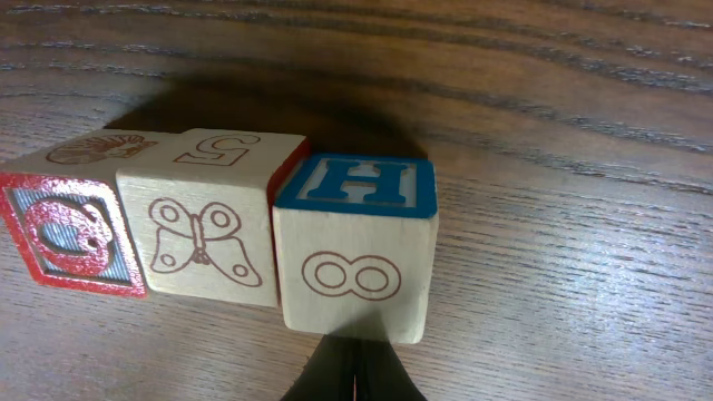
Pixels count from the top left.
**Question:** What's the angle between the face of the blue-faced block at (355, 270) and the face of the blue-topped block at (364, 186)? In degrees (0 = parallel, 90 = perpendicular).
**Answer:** 88°.

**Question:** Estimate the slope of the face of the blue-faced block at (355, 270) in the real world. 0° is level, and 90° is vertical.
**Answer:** 2°.

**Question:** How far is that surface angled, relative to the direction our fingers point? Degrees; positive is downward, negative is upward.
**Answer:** 1

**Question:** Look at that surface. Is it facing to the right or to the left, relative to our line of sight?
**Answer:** Left.

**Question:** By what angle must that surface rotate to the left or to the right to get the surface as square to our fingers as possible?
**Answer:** Turn it right by 7°.

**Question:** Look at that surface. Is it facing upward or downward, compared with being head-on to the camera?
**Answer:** Down.

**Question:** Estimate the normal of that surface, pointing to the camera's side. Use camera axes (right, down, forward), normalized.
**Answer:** [-0.12, 0.44, -0.89]

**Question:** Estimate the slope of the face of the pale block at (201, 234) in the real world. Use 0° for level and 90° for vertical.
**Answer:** 1°.

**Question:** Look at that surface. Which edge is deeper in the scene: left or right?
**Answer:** Left.

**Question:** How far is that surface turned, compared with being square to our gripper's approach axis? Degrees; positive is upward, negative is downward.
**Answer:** -1

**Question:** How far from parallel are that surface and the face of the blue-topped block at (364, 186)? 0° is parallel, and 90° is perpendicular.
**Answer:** 88°.

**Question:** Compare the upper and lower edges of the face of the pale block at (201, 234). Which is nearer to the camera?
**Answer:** Upper.

